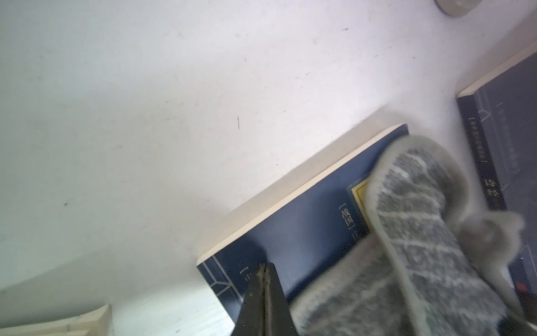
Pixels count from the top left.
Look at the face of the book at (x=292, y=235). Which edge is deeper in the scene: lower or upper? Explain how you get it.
Normal (right, down, forward): (0.26, 0.12, -0.96)
Result: The lower edge.
